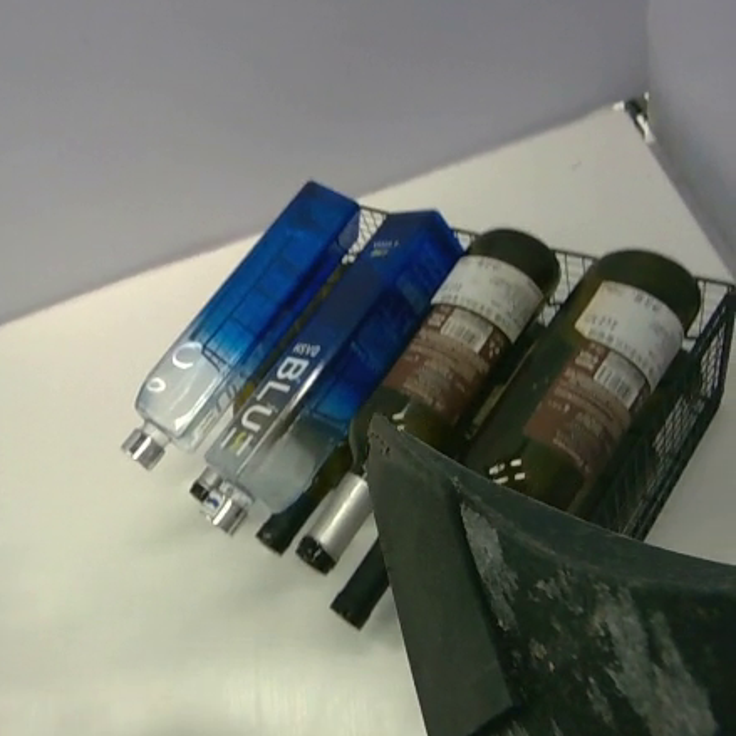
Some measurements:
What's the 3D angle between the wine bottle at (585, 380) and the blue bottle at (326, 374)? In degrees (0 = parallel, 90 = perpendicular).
1°.
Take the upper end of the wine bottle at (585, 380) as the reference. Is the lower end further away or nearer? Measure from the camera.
Nearer.
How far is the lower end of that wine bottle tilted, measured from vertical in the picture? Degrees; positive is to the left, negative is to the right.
31
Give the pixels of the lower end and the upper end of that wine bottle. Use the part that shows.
(516, 495) and (660, 255)
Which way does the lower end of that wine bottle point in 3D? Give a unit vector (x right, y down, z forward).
x=-0.53, y=0.77, z=-0.35
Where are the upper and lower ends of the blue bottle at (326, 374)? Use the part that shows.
(444, 217) and (214, 523)
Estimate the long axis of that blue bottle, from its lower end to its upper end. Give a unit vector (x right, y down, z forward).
x=0.54, y=-0.76, z=0.36
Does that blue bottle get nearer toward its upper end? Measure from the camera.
No.
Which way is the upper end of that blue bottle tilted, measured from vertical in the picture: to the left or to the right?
To the right.
